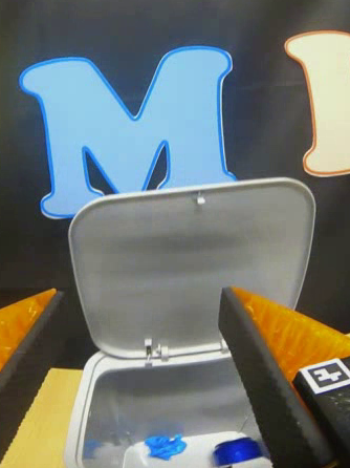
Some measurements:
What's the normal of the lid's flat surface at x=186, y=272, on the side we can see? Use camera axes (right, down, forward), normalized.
[0.14, 0.44, -0.89]
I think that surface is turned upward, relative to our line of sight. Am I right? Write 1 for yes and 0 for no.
0
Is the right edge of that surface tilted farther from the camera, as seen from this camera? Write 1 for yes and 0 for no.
1
